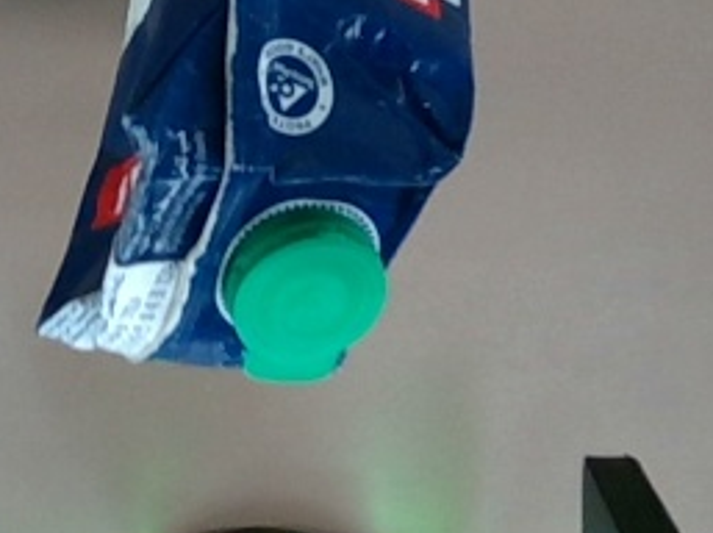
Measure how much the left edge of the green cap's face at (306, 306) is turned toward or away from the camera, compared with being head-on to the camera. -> 11° toward
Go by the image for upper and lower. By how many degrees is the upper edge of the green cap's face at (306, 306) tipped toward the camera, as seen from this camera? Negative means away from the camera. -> 41
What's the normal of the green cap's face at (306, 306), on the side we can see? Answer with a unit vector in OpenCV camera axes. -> [0.18, 0.63, -0.76]
